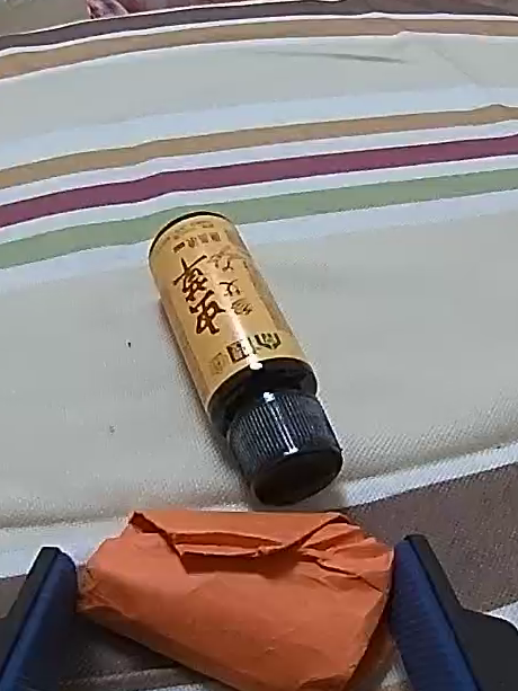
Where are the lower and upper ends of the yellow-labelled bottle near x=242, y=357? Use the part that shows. x=305, y=498 and x=179, y=217
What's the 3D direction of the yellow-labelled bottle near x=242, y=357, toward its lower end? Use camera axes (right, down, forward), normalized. (0.36, 0.76, -0.54)
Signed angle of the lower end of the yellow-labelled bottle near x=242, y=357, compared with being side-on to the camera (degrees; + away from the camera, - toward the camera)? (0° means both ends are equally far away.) -34
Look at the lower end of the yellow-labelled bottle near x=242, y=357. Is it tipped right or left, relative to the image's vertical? right
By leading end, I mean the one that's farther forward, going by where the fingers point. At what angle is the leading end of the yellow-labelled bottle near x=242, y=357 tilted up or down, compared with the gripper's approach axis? 42 deg up
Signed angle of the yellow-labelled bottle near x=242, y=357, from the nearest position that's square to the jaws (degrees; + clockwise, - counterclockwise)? -28
